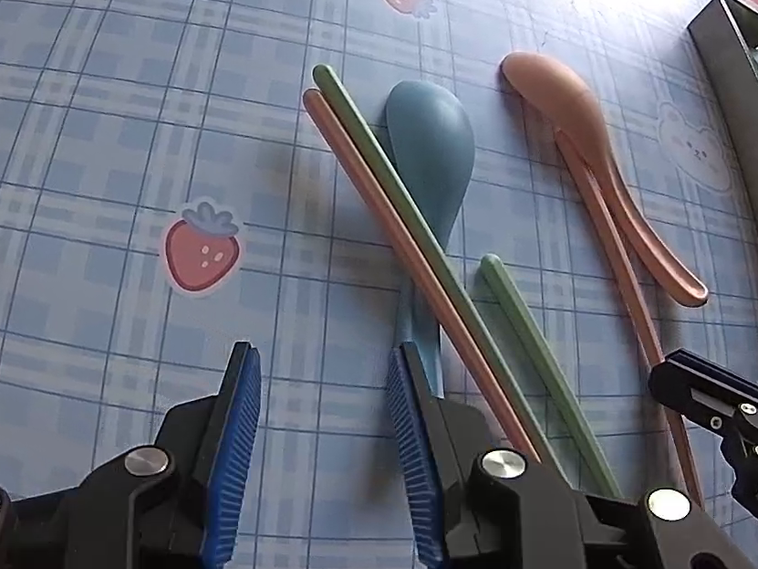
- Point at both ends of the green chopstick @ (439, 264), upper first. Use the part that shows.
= (316, 65) and (553, 466)
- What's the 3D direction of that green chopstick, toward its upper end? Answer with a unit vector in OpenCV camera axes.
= (-0.51, -0.86, 0.02)
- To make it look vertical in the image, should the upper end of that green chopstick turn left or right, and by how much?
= Turn it right by 31 degrees
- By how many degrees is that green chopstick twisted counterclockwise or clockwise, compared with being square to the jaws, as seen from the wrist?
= Counterclockwise by 33 degrees
